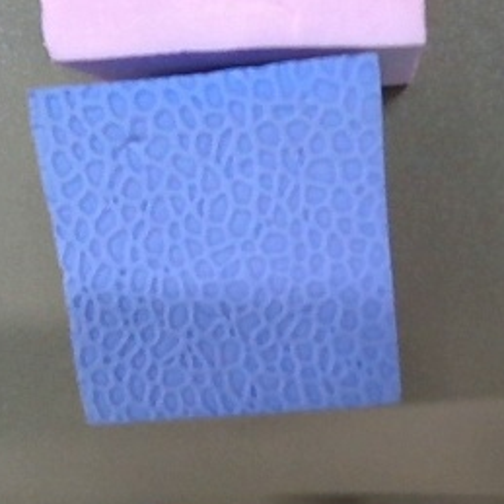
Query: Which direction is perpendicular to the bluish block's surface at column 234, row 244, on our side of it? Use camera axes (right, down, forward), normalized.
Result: (-0.15, 0.09, -0.98)
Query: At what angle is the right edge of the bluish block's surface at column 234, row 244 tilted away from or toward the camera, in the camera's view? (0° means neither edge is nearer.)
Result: 10° toward
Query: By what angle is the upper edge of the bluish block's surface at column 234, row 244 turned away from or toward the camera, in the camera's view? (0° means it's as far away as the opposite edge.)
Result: 5° toward
